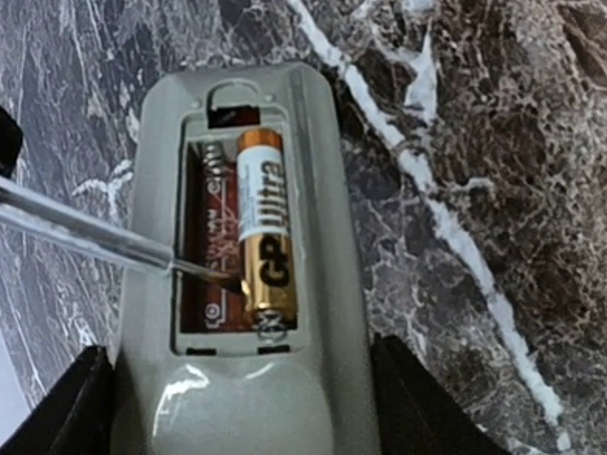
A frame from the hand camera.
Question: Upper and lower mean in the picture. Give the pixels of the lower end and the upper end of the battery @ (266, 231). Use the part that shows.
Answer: (272, 335) and (259, 127)

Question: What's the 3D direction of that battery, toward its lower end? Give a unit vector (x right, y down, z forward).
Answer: x=0.10, y=0.91, z=-0.39

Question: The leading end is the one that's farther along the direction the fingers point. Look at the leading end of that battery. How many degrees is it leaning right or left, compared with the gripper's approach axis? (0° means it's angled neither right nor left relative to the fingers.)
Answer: Left by 1 degree

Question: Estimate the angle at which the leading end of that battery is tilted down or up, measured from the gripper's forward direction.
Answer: Up by 27 degrees

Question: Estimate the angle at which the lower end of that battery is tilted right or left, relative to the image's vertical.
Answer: Right by 4 degrees

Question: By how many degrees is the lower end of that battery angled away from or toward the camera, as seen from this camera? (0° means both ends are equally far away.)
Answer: Toward the camera by 24 degrees

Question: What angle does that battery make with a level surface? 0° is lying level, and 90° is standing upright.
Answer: 28 degrees

